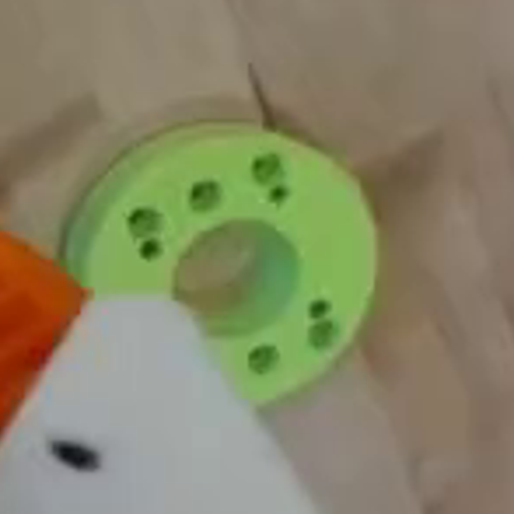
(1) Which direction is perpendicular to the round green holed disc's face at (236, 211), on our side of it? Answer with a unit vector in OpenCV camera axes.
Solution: [0.49, 0.31, -0.81]
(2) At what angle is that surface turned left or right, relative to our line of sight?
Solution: 31 degrees right
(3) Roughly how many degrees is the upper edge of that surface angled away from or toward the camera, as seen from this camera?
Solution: 19 degrees toward the camera
